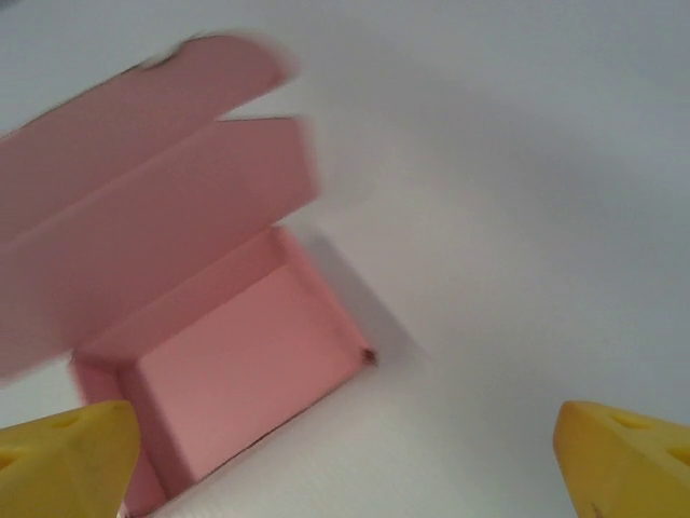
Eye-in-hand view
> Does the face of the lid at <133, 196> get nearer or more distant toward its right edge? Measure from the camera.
More distant.
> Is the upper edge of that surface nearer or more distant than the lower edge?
Nearer.
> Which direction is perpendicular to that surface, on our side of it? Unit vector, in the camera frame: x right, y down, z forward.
[0.56, 0.70, -0.43]
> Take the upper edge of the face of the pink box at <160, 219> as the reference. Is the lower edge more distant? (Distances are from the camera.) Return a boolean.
True
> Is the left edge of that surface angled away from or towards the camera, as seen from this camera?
Towards.
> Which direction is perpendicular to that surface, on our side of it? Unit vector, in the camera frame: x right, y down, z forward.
[0.57, 0.71, -0.42]
